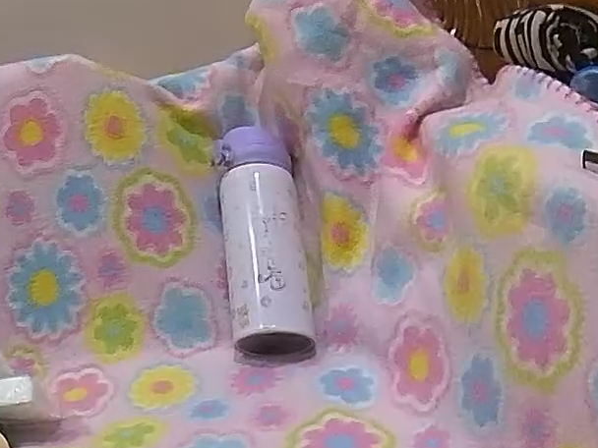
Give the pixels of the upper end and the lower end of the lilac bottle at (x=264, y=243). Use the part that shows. (x=246, y=126) and (x=277, y=361)
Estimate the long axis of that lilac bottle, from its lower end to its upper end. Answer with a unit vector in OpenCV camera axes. x=-0.11, y=-0.87, z=0.48
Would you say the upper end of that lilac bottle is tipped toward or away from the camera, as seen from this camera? Away from the camera.
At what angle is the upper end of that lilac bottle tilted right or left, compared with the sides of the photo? Left by 8°.
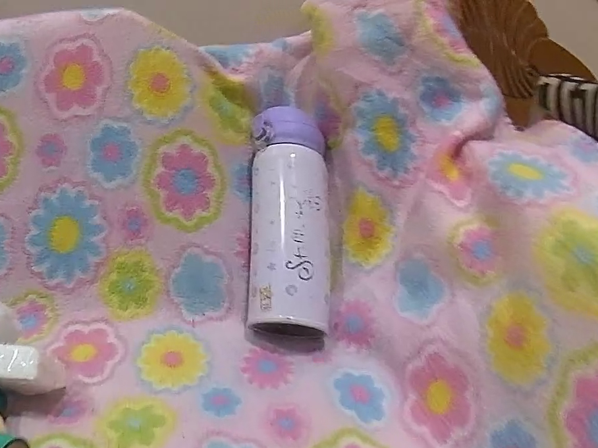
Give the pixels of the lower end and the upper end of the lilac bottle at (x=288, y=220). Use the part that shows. (x=283, y=336) and (x=285, y=105)
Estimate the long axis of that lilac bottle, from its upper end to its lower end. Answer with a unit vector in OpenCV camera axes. x=-0.04, y=0.91, z=-0.40
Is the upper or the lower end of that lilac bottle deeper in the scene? The upper end.
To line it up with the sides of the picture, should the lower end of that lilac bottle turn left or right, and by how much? Turn it right by 1°.
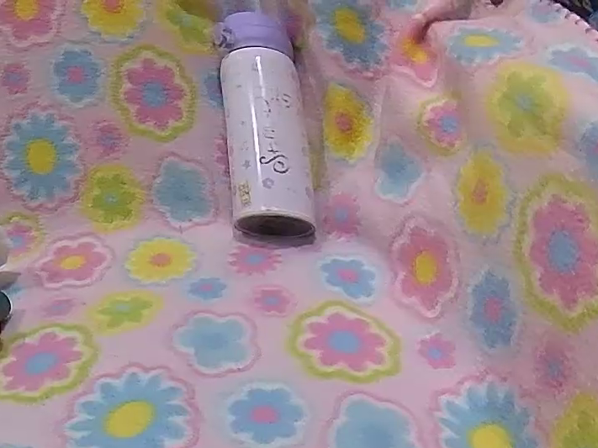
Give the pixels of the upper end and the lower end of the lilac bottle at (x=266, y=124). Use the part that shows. (x=248, y=9) and (x=275, y=241)
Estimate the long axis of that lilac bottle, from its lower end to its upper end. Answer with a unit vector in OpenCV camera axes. x=0.00, y=-0.94, z=0.33
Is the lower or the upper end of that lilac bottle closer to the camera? The lower end.
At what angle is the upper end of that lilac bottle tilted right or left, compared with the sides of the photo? Left by 7°.
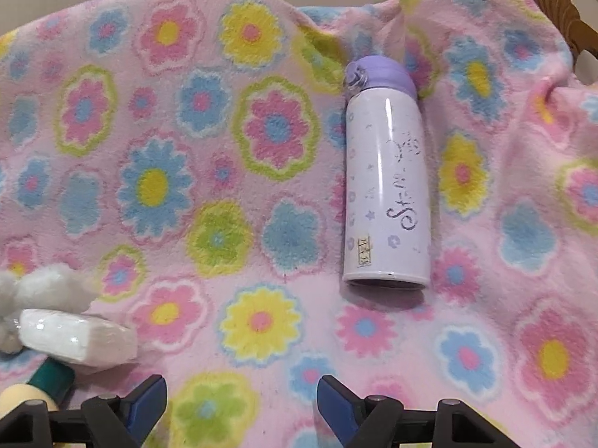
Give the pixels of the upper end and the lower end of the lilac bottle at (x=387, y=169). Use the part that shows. (x=377, y=55) and (x=385, y=286)
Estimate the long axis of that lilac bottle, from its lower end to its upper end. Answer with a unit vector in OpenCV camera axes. x=0.09, y=-0.95, z=0.30
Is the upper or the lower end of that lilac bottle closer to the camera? The lower end.
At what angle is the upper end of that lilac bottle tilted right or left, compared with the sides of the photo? Left by 2°.
